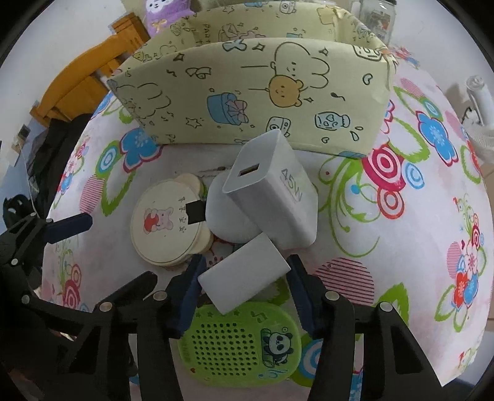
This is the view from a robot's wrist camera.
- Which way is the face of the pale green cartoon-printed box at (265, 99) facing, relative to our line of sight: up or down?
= Down
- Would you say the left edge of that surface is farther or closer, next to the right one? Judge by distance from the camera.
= Farther
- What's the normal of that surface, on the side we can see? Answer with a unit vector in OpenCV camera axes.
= [-0.20, 0.93, -0.32]
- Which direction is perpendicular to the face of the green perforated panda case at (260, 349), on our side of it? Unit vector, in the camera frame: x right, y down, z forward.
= [-0.15, -0.34, -0.93]
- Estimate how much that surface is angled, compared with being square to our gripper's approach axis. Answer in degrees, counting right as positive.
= -11
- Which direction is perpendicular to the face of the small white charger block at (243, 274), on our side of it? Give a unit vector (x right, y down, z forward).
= [-0.04, -0.31, -0.95]
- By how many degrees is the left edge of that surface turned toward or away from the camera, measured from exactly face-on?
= Away by 3 degrees
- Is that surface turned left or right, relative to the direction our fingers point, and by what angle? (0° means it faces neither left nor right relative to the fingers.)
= Left by 3 degrees
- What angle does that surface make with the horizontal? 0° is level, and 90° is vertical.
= 7 degrees
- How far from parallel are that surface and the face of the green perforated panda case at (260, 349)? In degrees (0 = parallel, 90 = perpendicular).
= 7 degrees
